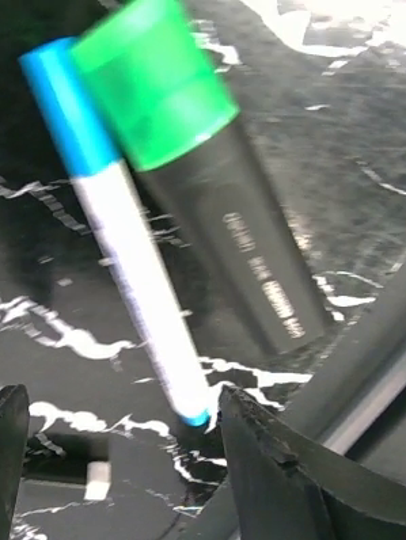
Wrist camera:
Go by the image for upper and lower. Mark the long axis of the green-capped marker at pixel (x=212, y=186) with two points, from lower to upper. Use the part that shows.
(x=305, y=343) and (x=109, y=14)
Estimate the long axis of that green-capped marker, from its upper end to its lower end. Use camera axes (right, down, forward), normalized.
(0.48, 0.72, 0.50)
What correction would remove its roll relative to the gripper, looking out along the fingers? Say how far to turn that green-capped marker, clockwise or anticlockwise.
turn it 35° clockwise
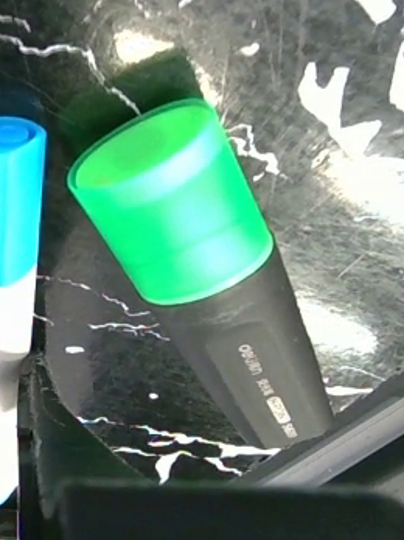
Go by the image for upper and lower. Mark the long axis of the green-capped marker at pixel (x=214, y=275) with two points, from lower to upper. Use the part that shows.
(x=294, y=443) and (x=138, y=117)
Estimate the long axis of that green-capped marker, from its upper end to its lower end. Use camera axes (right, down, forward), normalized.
(0.29, 0.61, 0.73)
